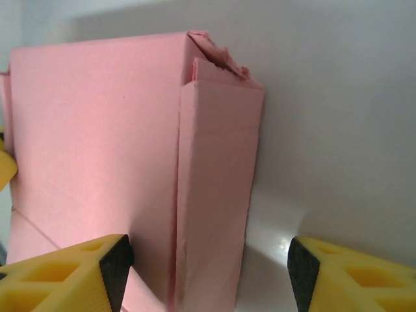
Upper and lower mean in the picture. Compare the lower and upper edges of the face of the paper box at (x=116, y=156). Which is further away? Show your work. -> Normal (right, down, forward): x=-0.60, y=0.10, z=-0.79
Result: The lower edge
